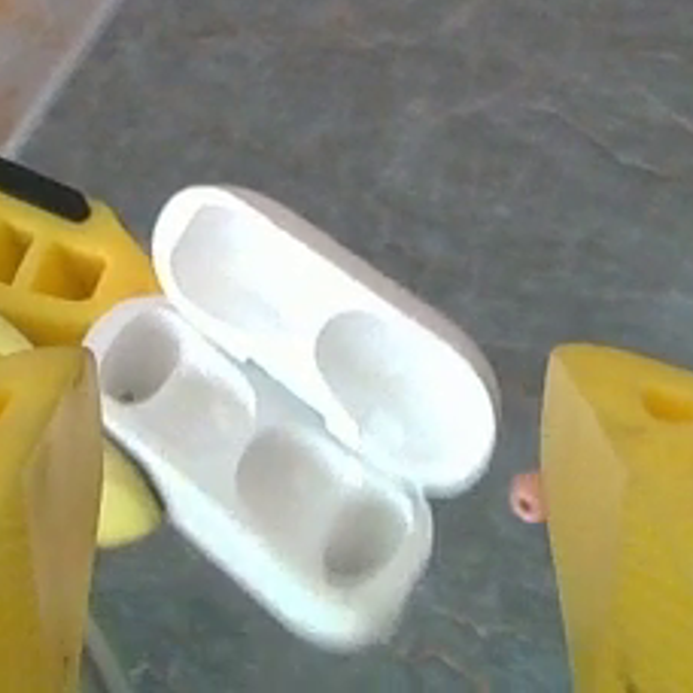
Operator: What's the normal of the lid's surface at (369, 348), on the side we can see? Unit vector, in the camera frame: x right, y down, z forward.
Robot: [-0.41, 0.24, -0.88]
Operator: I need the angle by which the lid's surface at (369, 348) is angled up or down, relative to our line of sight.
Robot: Down by 15 deg.
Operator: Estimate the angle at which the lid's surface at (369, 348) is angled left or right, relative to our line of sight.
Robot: Left by 24 deg.
